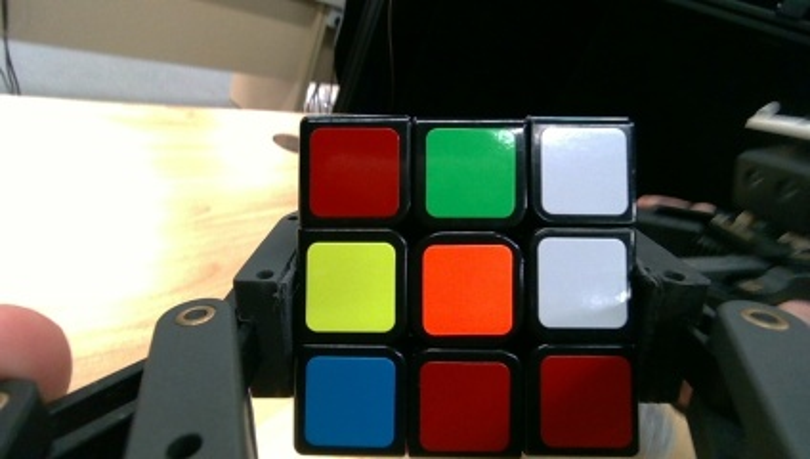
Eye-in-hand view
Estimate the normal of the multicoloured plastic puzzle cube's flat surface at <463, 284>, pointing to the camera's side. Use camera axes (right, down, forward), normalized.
(-0.07, -0.05, -1.00)
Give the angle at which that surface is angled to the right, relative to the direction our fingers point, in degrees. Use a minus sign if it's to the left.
-4
